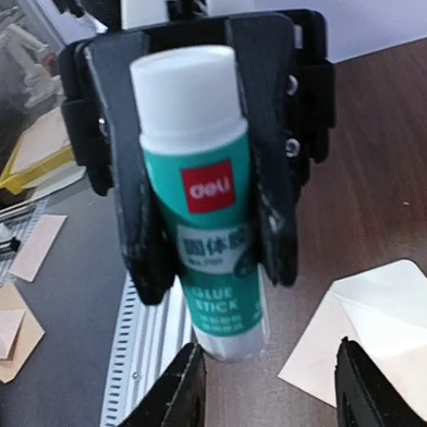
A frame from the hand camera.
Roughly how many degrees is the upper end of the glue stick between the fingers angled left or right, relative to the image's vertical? left by 10°
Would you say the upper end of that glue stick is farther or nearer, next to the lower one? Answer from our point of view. nearer
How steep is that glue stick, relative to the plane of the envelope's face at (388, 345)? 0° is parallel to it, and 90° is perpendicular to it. 64°
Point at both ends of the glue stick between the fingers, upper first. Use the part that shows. (183, 48) and (240, 359)
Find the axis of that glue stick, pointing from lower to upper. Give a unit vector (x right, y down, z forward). [-0.15, -0.84, -0.52]
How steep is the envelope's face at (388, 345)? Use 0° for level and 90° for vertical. 1°
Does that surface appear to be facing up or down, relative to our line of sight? up
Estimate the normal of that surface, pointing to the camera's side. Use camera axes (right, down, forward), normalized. [-0.47, -0.56, -0.68]
